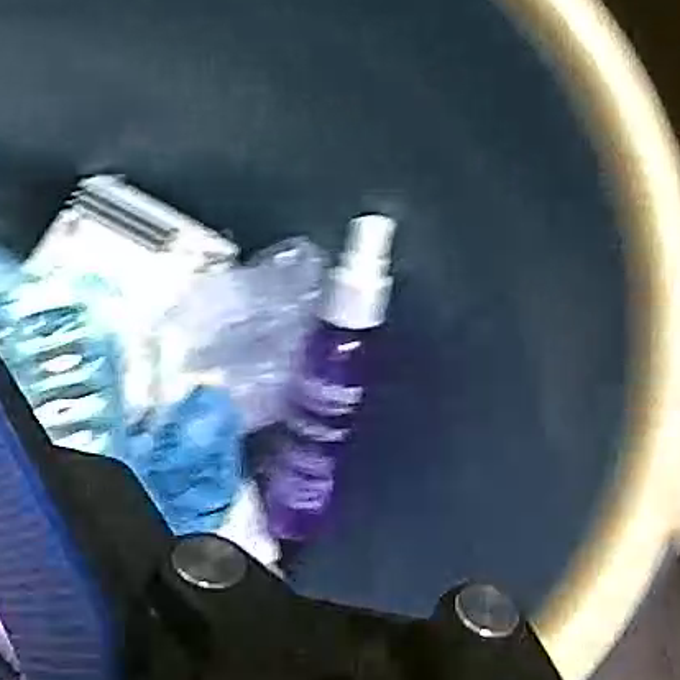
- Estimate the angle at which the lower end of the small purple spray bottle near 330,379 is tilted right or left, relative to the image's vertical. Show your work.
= Ends: lower 274,541; upper 373,213
Result: 17° left
